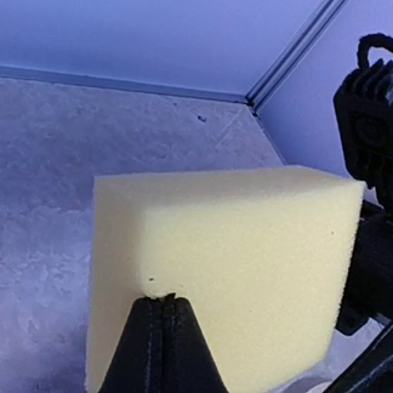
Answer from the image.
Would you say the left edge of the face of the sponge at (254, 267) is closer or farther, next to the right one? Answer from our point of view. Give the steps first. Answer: Normal (right, down, forward): x=0.57, y=0.24, z=-0.79
Result: closer
